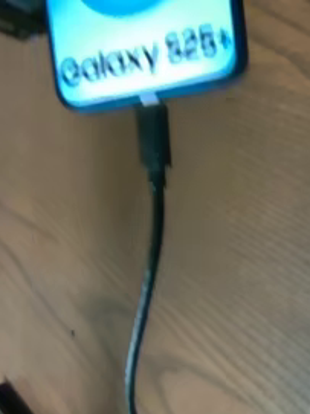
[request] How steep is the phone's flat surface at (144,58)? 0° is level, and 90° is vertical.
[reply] 23°.
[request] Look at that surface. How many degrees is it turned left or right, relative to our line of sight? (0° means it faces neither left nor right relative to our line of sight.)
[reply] Left by 33°.
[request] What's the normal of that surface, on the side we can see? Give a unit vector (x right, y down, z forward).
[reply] x=-0.53, y=0.01, z=-0.85
